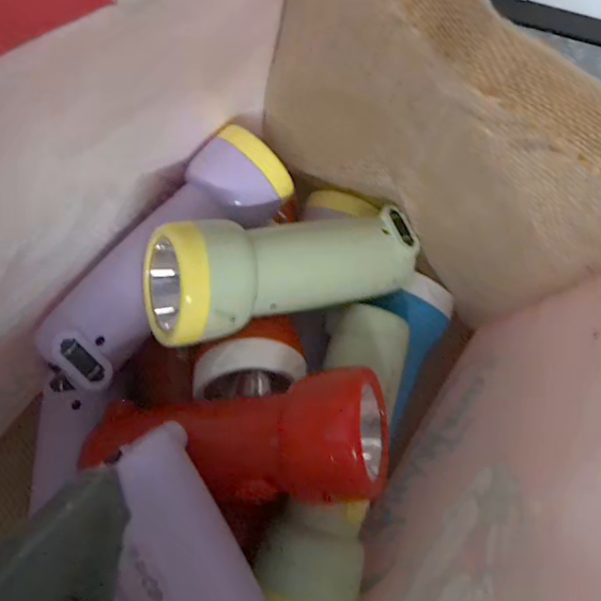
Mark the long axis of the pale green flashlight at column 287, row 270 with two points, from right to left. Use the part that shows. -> column 418, row 247 and column 145, row 295
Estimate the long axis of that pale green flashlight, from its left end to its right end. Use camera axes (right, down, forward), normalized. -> (0.83, -0.14, 0.54)
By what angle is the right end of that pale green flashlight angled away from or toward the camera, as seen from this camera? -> Away by 33°
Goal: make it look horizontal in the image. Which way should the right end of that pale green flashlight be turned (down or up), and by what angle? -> Turn it down by 10°
